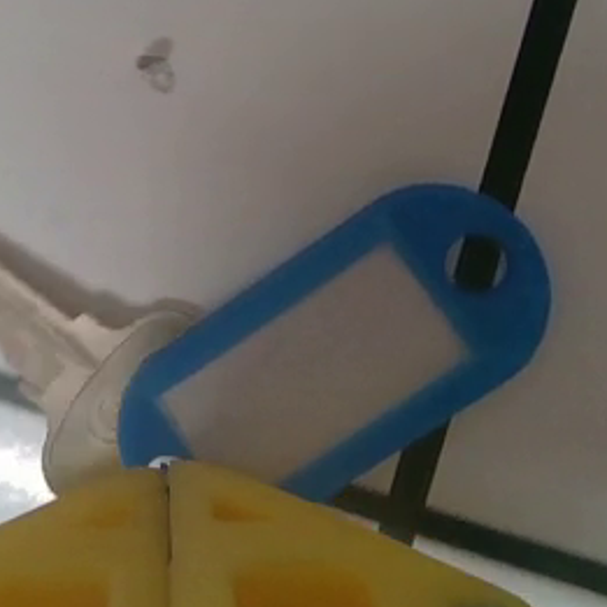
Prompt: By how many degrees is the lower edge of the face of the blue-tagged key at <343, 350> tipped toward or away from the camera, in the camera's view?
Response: away from the camera by 17°

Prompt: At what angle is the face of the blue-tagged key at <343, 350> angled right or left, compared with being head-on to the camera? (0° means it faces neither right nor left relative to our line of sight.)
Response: left by 2°

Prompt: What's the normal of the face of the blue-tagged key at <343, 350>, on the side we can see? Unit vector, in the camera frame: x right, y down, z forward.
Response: [-0.07, 0.25, -0.97]

